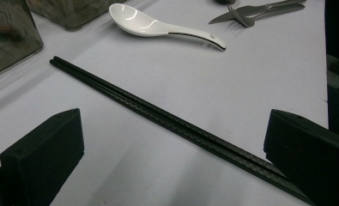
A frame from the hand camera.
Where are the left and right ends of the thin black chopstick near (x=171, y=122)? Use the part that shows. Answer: (x=50, y=59) and (x=315, y=196)
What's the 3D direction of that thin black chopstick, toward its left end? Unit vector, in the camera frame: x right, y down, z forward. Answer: [-0.89, -0.44, 0.15]
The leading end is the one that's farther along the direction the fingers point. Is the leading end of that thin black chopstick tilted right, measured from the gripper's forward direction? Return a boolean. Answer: false
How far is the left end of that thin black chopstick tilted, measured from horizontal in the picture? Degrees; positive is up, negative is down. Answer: 27
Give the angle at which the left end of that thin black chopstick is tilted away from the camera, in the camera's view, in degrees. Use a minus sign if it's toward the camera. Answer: 9
